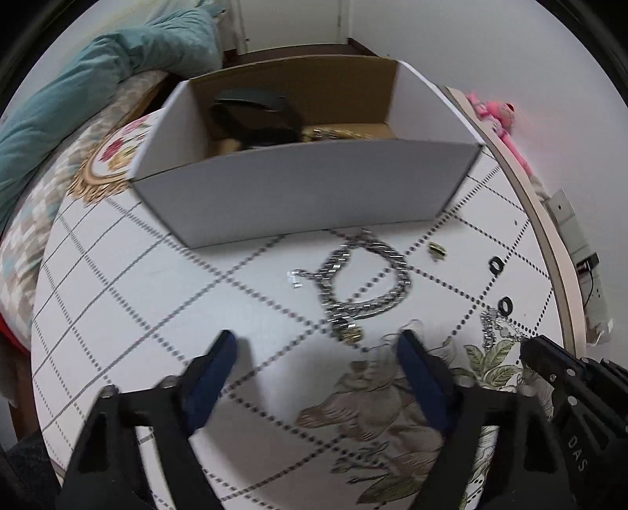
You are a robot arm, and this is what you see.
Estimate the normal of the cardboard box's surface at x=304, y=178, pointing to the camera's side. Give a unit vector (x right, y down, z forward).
[0.13, 0.90, -0.41]
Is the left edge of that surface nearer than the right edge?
Yes
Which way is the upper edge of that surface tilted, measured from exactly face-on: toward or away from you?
Toward
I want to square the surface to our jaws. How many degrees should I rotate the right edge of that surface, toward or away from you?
Turn it toward me by 8 degrees
